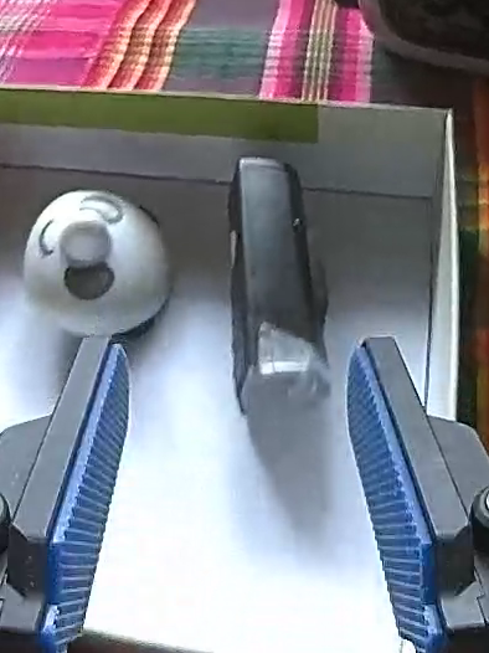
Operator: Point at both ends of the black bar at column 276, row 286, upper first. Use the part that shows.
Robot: column 264, row 156 and column 287, row 415
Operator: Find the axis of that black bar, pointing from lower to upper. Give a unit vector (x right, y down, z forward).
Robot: [-0.05, -0.85, 0.52]
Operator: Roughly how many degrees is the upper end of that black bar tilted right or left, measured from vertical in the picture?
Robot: 5° left
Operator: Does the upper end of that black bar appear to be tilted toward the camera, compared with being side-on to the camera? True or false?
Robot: False
